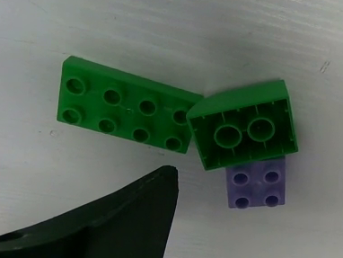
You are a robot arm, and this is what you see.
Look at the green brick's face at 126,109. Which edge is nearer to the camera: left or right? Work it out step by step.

Normal (right, down, forward): x=-0.17, y=0.47, z=-0.87
Result: right

